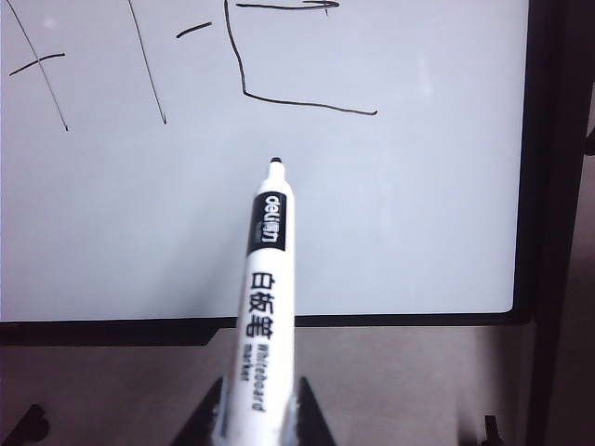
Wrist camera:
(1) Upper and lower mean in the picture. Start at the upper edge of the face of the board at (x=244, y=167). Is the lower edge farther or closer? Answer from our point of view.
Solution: Farther.
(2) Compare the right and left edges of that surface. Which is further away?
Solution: Left.
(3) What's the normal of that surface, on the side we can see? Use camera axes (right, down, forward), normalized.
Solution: (-0.18, 0.56, -0.81)
